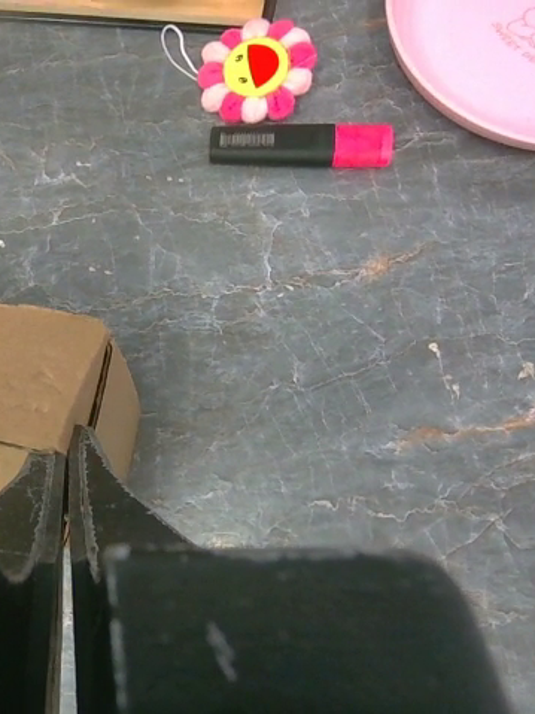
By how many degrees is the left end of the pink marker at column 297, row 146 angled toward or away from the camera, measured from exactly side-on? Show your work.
Ends: left column 210, row 144; right column 393, row 149
Axis, right to left (right, down, forward): (-0.99, -0.10, -0.09)
Result: 5° toward.
